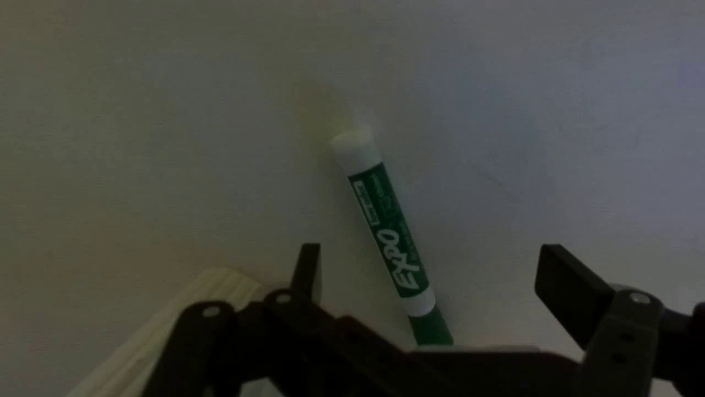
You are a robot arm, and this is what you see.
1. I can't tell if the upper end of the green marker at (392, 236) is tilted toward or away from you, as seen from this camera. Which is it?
toward
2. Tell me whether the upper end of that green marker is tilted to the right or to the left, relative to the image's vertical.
left
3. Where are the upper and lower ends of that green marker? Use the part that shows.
(349, 131) and (438, 349)
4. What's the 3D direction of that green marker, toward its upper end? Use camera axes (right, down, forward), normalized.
[-0.38, -0.89, -0.24]
